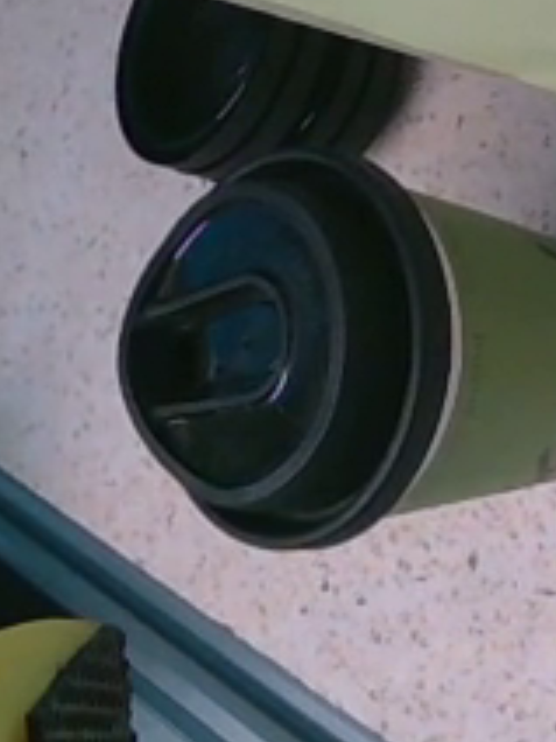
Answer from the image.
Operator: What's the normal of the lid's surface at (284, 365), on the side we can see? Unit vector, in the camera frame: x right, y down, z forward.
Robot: x=-0.74, y=-0.04, z=-0.67
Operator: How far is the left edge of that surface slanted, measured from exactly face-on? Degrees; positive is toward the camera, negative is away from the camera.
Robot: -48
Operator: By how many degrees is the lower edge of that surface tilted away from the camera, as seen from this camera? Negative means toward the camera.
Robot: -3
